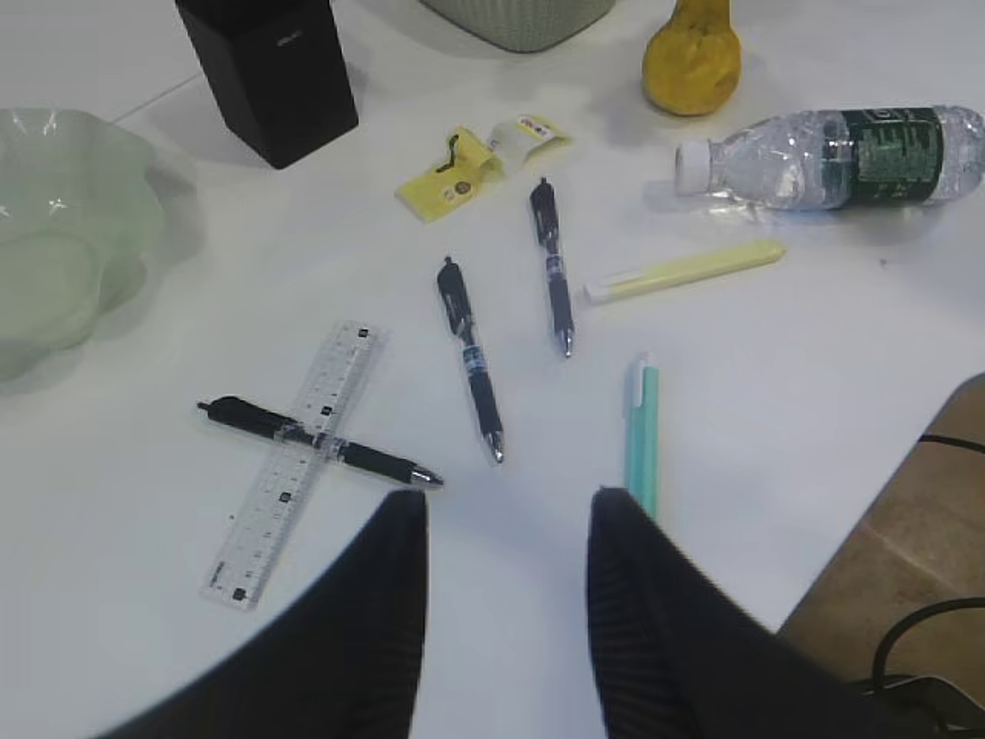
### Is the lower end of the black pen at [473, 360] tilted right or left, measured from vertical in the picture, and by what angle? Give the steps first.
Ends: lower [502, 462]; upper [445, 258]
Result: Right by 16 degrees

